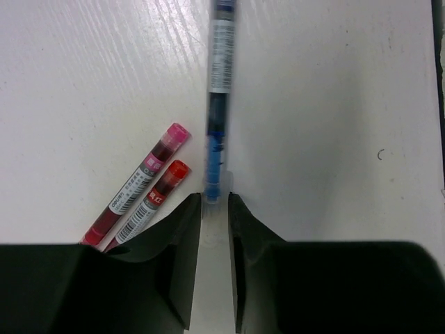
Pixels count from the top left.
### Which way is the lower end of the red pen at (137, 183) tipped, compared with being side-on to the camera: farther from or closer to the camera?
farther

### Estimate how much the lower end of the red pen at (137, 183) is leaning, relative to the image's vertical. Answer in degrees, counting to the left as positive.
39

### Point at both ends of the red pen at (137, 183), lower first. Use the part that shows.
(85, 246) and (183, 127)

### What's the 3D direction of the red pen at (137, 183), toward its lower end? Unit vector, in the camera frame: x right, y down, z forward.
x=-0.65, y=0.71, z=0.27

